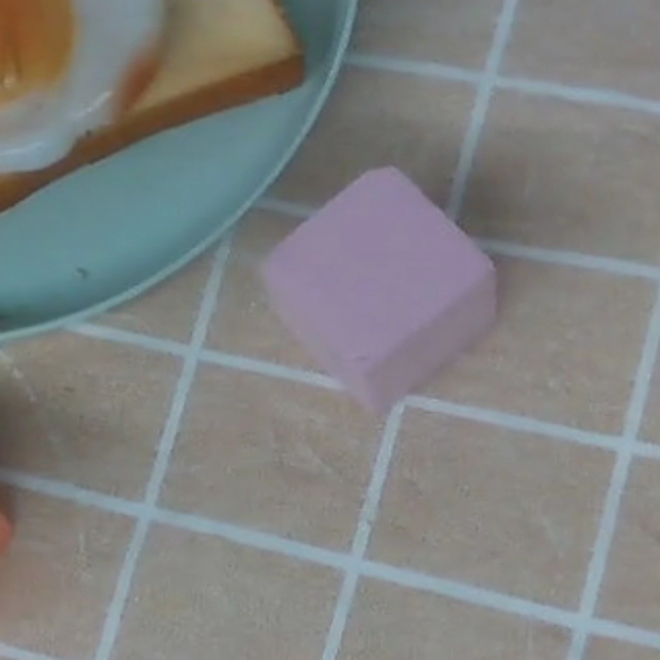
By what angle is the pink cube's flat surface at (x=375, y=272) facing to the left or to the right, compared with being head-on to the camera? left by 6 deg
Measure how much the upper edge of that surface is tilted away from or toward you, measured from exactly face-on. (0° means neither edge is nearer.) away by 22 deg
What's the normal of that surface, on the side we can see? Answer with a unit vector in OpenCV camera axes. [-0.12, -0.34, -0.93]
